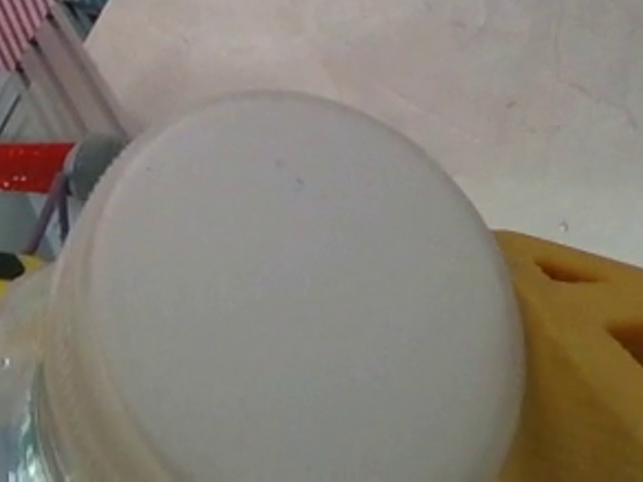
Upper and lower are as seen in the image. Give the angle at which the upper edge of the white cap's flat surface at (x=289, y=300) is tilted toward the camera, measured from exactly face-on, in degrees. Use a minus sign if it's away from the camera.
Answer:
-24
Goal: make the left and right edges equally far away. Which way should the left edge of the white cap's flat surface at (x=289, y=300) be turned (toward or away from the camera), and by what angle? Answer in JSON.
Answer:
{"turn": "away", "degrees": 8}
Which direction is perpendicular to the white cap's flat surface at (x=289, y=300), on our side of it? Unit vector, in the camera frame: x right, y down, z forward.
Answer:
[0.15, -0.46, -0.88]
